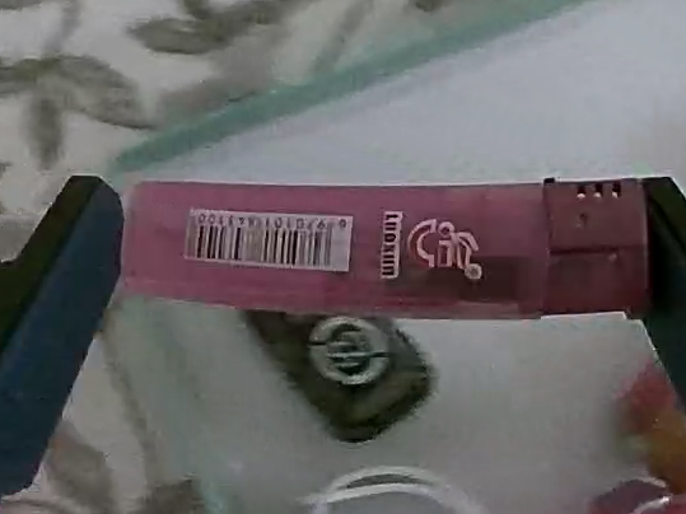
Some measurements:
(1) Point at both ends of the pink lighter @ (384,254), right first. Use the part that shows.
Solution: (647,250) and (121,236)
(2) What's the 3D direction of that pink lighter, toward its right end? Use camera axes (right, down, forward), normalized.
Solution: [0.97, 0.04, -0.23]
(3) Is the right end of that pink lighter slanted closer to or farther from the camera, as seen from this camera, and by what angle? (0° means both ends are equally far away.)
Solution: Closer by 11 degrees.
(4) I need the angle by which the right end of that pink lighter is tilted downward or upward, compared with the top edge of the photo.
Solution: Down by 2 degrees.
